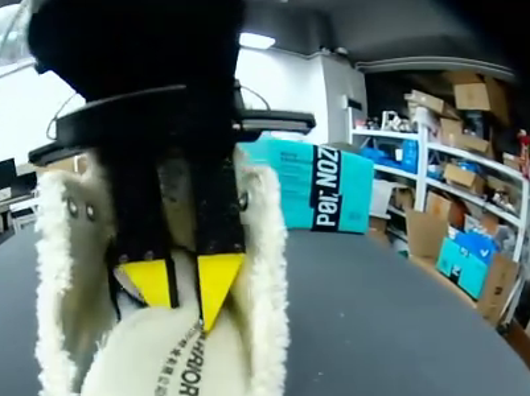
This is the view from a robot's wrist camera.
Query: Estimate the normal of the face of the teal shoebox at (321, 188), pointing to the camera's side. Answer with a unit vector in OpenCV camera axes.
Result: x=0.42, y=0.16, z=-0.89
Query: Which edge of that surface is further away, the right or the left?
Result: Right.
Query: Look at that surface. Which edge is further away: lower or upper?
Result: Lower.
